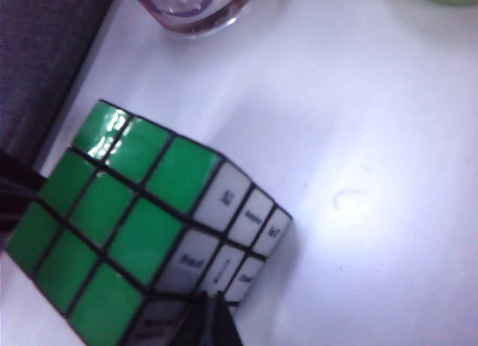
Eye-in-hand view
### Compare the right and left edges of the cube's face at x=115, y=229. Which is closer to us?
right

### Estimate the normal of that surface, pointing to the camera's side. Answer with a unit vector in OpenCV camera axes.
[-0.39, -0.29, -0.88]

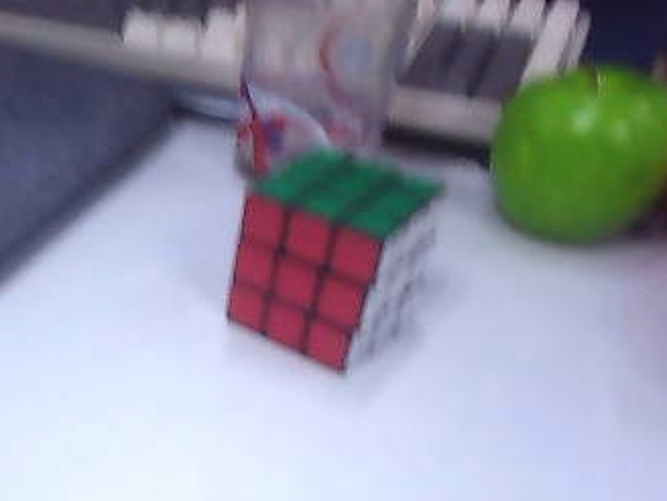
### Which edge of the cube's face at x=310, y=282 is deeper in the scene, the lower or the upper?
lower

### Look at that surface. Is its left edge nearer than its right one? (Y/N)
N

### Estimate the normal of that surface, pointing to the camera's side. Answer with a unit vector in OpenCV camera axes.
[-0.47, 0.31, -0.83]

